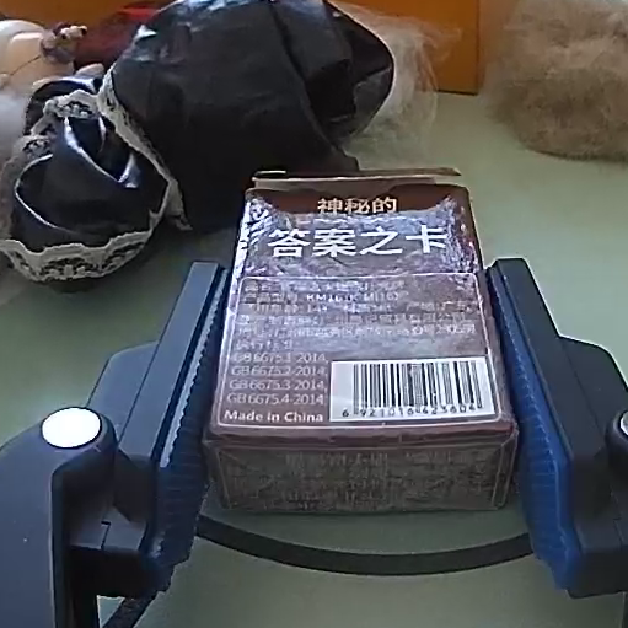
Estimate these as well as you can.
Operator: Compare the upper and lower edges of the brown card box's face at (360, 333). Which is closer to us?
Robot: the lower edge
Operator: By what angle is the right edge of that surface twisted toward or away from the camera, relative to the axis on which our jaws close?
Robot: 2 degrees toward the camera
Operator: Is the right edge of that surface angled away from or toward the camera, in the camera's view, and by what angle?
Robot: 3 degrees toward the camera
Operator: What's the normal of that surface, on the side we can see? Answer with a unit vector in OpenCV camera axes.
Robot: [-0.07, -0.70, -0.71]
